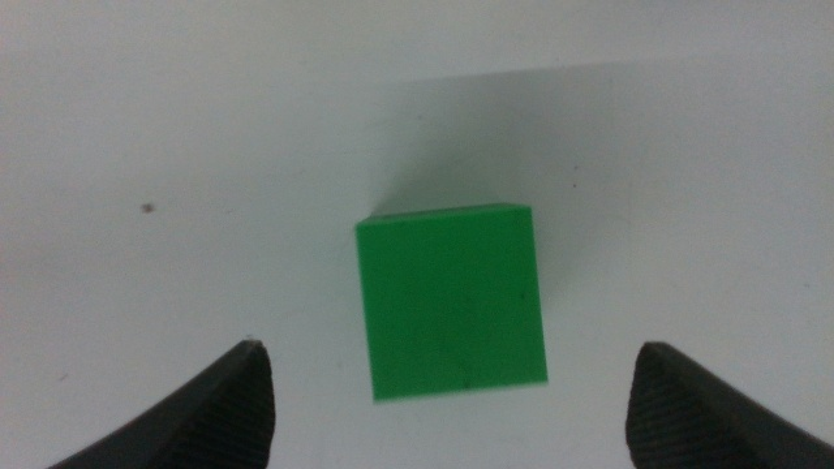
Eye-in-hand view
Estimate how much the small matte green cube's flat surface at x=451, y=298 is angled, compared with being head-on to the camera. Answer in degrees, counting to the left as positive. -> -3
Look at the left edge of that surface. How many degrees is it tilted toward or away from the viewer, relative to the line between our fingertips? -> 0 deg
